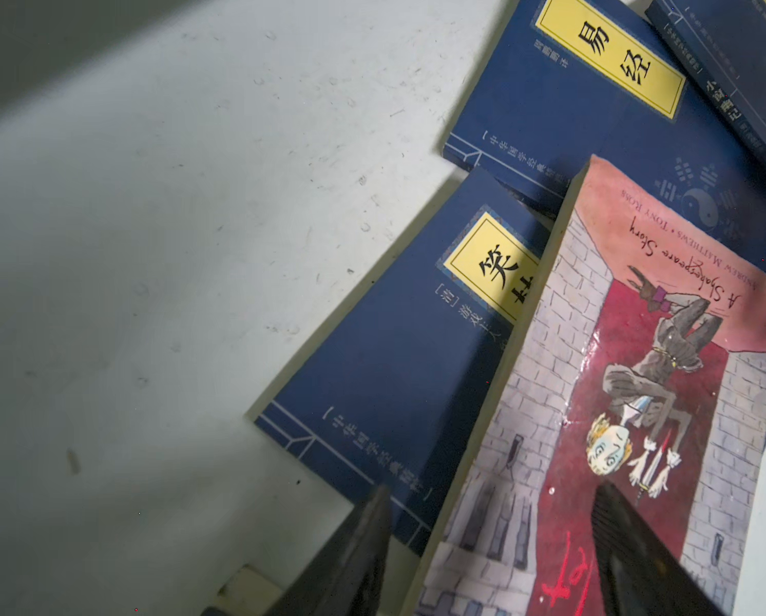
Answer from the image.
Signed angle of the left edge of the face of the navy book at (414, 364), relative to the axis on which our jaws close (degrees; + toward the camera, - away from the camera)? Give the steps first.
Normal (right, down, forward): [-0.08, -0.14, -0.99]
Line between the fingertips: [0.96, 0.00, -0.29]
Result: 12
